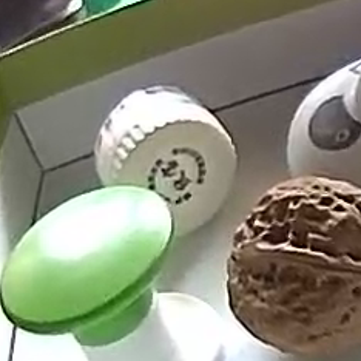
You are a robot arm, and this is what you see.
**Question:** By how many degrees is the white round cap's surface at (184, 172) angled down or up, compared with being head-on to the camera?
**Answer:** down by 24°

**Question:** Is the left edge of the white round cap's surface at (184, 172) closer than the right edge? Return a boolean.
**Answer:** true

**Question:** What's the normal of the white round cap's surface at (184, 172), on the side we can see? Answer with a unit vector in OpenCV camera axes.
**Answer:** x=0.32, y=0.39, z=-0.86

